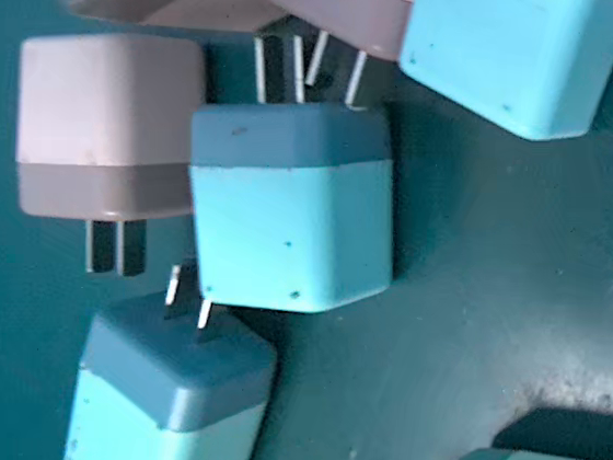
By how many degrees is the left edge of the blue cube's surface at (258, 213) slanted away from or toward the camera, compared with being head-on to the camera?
Away from the camera by 51°.
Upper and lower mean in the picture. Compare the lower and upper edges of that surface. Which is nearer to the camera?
The upper edge.
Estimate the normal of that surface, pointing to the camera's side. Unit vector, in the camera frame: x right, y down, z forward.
[-0.74, 0.14, -0.66]
